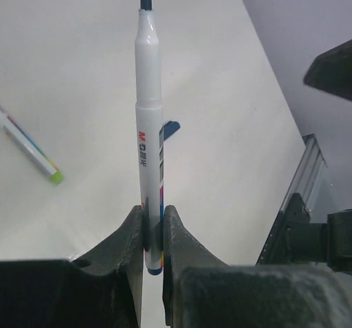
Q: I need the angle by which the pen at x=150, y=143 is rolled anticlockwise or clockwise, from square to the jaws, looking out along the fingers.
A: 0°
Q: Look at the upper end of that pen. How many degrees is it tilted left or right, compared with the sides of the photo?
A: 2° left
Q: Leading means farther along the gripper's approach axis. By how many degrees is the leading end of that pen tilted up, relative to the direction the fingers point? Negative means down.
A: 74
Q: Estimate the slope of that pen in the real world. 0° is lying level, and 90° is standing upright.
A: 32°
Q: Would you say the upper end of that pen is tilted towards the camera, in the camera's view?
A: Yes
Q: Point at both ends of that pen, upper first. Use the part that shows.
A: x=146, y=0 and x=154, y=275
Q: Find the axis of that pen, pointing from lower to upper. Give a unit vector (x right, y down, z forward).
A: x=0.02, y=-0.85, z=-0.52
